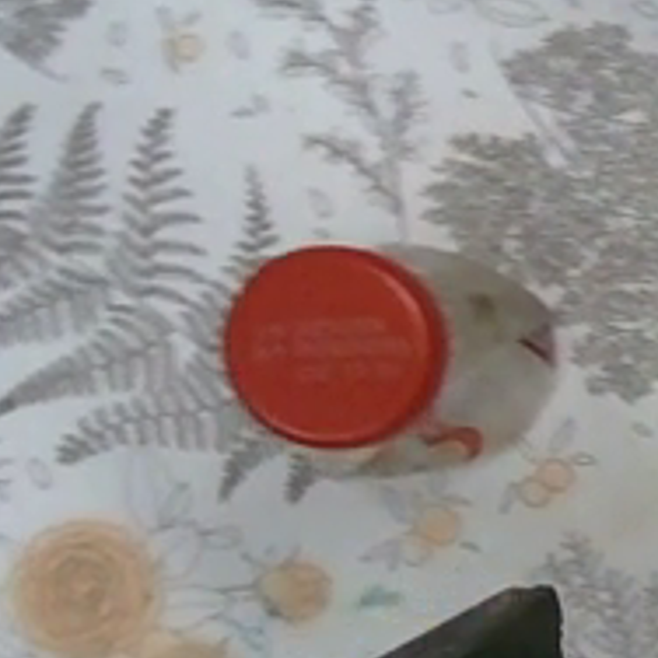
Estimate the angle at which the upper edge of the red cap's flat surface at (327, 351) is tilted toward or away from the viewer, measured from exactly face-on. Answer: 3 degrees away from the viewer
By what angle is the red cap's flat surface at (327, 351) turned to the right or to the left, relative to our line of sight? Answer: 14 degrees to the left
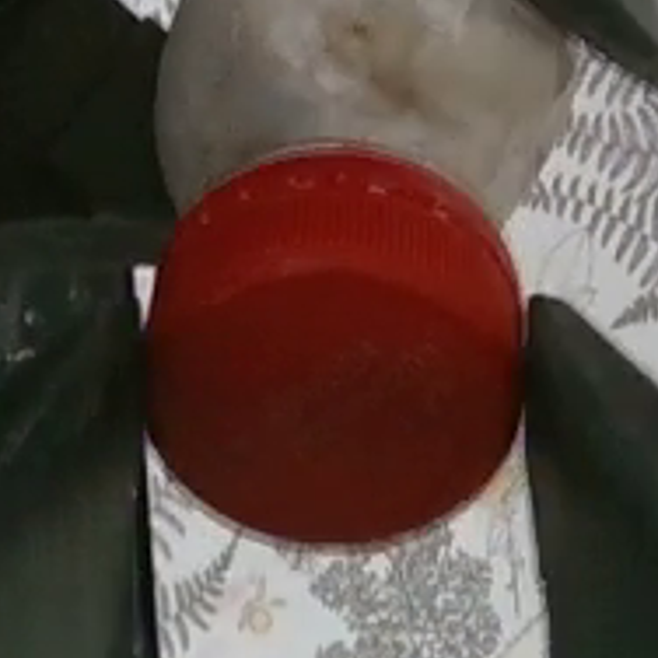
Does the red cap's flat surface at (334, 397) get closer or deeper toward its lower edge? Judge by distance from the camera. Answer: deeper
